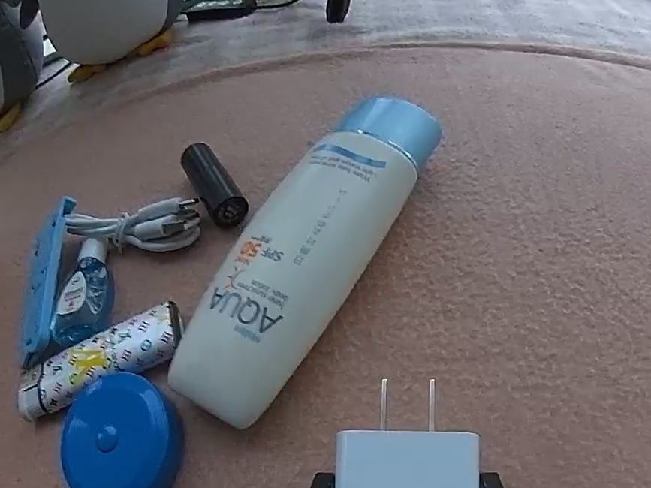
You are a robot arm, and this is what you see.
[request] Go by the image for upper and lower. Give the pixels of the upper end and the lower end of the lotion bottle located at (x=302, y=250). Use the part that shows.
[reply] (x=413, y=102) and (x=203, y=408)
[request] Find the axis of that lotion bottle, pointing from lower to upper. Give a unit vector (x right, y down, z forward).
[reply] x=0.51, y=-0.76, z=0.41
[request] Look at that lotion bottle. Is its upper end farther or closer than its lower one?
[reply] farther
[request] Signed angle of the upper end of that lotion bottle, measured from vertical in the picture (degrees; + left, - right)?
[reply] -34
